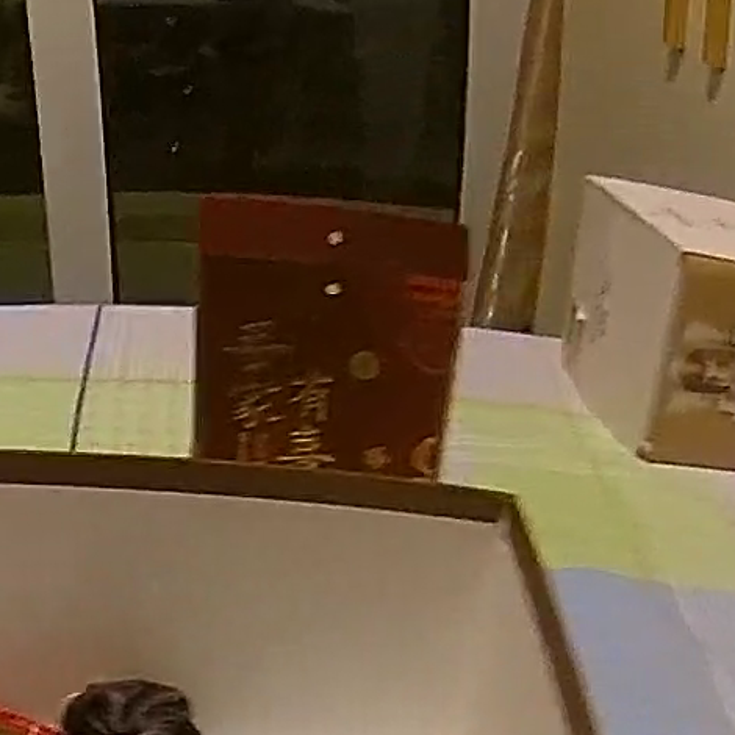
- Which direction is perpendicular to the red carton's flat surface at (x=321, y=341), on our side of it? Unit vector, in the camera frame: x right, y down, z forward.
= x=0.07, y=0.38, z=-0.92
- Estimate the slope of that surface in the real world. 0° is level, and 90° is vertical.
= 88°
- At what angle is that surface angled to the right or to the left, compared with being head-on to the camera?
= 2° right
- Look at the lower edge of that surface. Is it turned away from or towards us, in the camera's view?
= Away
